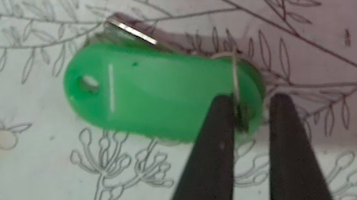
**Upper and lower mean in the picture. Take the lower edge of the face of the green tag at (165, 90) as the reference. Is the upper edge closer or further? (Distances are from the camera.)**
closer

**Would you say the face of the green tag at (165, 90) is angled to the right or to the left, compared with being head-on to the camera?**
to the left

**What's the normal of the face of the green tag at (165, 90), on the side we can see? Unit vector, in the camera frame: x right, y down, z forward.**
[-0.21, 0.56, -0.80]

